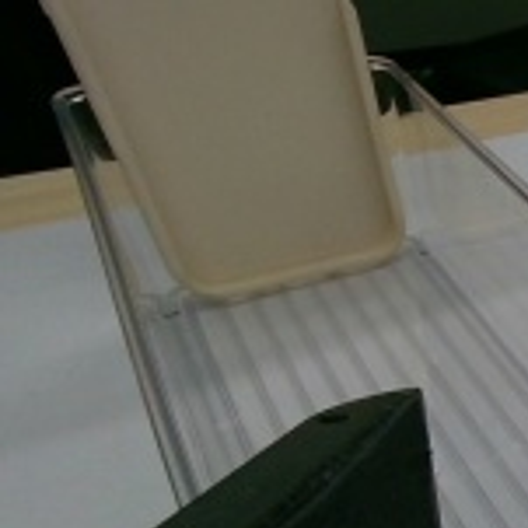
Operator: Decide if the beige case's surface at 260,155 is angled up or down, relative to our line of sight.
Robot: Down
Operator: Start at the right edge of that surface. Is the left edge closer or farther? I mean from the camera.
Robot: Closer
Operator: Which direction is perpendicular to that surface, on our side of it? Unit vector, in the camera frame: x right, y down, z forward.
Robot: [0.17, 0.36, -0.92]
